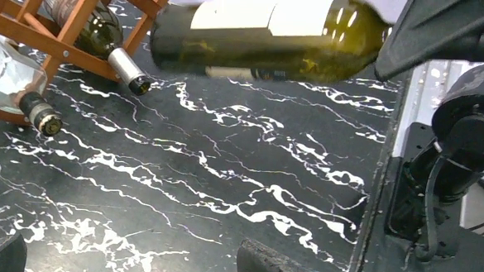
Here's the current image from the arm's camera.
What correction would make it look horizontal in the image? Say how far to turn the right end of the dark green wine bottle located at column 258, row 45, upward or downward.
Turn it 2 deg upward.
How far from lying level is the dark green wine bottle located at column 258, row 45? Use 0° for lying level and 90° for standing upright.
16 deg.
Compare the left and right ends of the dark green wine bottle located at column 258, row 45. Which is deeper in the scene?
The left end.
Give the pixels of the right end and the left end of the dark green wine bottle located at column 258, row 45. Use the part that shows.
column 385, row 50 and column 150, row 42
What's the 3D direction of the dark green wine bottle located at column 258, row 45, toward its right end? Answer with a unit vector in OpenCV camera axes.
[0.93, 0.19, -0.33]
